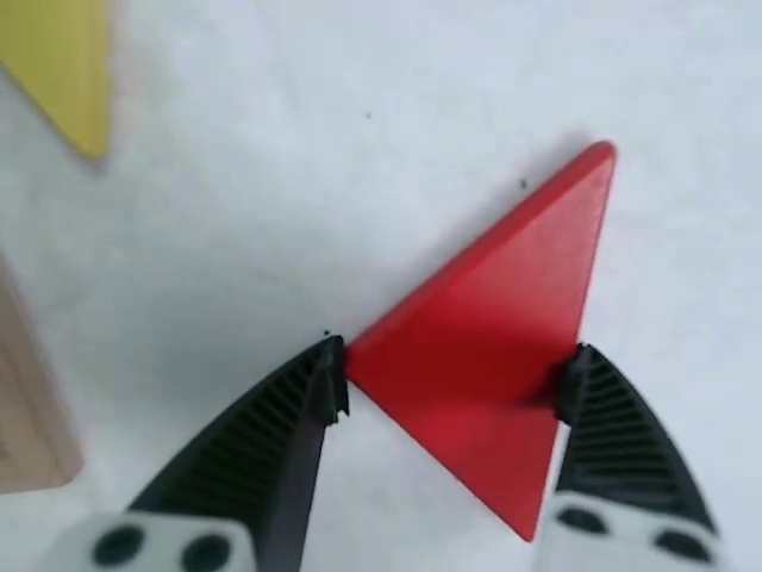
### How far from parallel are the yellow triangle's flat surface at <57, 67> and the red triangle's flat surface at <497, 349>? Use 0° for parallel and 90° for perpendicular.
5°.

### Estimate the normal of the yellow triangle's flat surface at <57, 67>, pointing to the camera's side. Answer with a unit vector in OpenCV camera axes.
x=0.02, y=0.32, z=-0.95

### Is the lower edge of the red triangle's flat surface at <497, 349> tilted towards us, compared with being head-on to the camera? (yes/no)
No.

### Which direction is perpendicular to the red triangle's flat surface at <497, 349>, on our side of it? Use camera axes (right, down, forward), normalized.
x=0.03, y=0.40, z=-0.92

